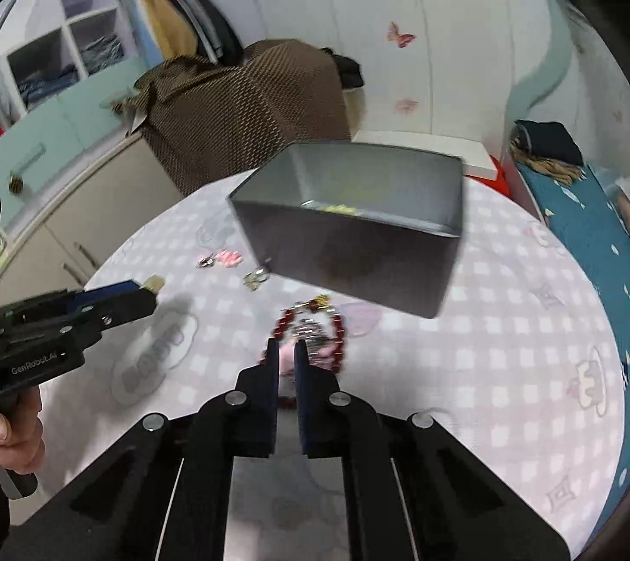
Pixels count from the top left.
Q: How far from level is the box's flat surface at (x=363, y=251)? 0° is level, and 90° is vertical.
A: 90°
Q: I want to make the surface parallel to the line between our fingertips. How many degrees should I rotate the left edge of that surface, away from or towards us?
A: Turn it towards us by 29°
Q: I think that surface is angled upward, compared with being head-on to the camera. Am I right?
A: Nope
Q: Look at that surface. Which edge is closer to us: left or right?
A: Right
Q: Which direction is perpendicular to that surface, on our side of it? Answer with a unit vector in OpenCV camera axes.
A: (-0.43, 0.73, -0.52)
